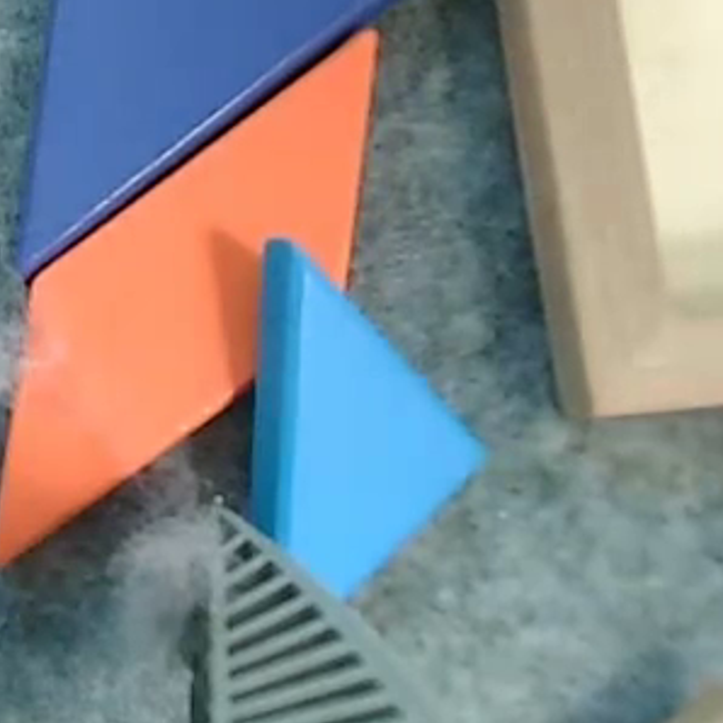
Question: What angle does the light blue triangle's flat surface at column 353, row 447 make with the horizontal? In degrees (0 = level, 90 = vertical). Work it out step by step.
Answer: Normal (right, down, forward): (0.53, 0.10, -0.84)
Up: (0.17, -0.11, -0.98)
Result: 25°.

